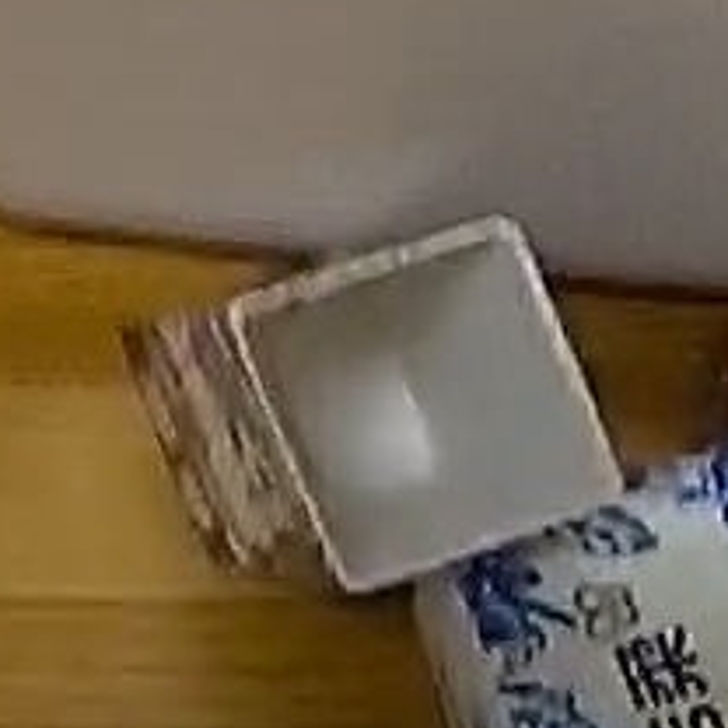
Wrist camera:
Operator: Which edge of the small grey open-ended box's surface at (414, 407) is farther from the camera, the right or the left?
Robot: right
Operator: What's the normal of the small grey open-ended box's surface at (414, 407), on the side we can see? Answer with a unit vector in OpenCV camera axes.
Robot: x=0.22, y=0.05, z=-0.97
